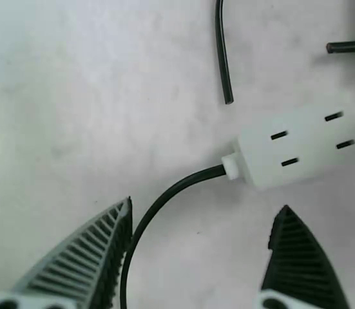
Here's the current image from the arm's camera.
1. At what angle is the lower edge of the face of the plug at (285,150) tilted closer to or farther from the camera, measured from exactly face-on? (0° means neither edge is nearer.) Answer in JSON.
{"direction": "closer", "degrees": 3}
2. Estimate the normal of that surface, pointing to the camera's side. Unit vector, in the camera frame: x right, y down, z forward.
[-0.11, -0.03, -0.99]
